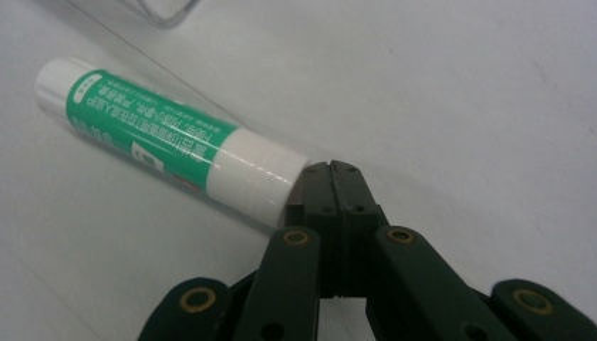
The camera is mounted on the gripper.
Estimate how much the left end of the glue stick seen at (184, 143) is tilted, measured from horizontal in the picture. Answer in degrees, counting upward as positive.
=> 26
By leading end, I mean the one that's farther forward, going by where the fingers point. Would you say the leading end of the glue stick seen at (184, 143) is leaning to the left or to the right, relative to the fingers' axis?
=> left
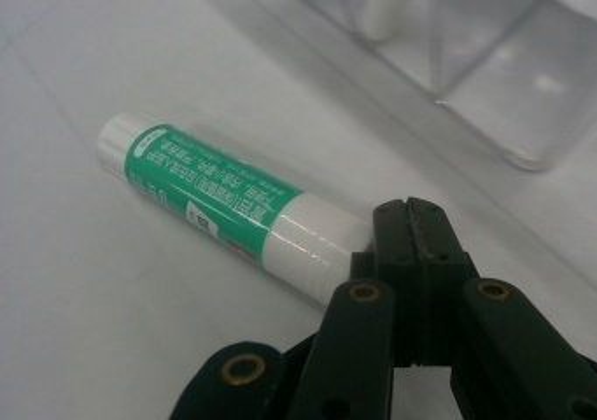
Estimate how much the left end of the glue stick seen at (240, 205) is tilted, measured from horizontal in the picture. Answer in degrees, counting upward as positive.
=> 29
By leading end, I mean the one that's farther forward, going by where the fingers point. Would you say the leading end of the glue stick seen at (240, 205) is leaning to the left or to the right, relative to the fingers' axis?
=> left
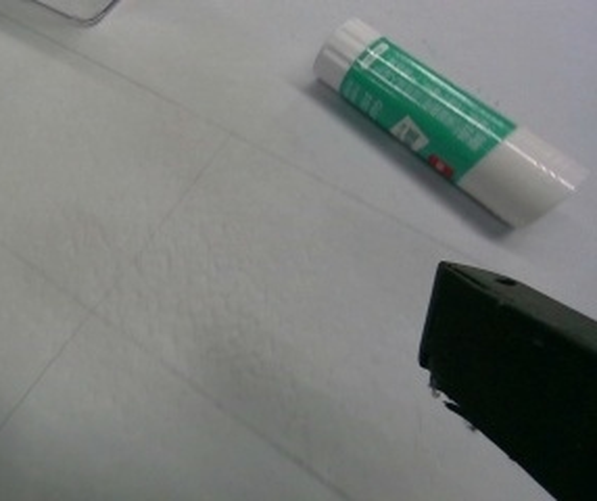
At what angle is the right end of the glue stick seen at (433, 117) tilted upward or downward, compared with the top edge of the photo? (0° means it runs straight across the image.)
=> down by 35 degrees
